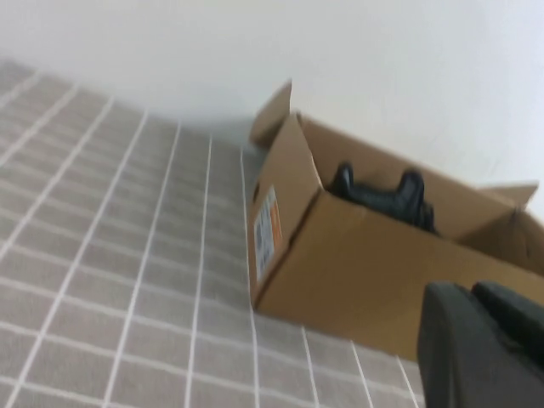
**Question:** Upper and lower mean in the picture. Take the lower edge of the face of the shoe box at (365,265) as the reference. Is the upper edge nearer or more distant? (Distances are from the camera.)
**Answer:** Nearer

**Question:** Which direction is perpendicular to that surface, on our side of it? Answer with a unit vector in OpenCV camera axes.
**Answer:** [0.04, 0.49, -0.87]

